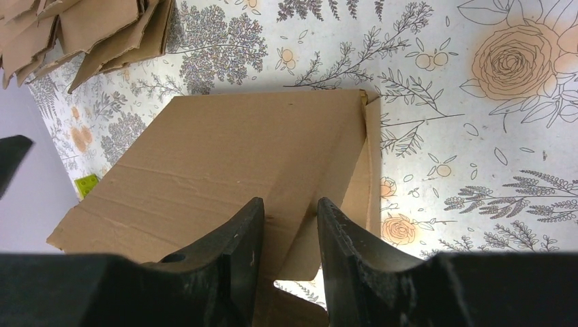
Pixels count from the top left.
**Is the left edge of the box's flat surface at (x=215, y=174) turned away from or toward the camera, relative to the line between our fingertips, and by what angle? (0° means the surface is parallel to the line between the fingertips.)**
20 degrees away

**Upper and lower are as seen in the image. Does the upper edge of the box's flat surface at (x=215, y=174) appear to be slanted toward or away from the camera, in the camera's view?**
Away

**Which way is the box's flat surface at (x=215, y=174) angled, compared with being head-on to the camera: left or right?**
Left

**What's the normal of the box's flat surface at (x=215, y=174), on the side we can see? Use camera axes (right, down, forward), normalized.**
x=-0.37, y=-0.63, z=-0.68

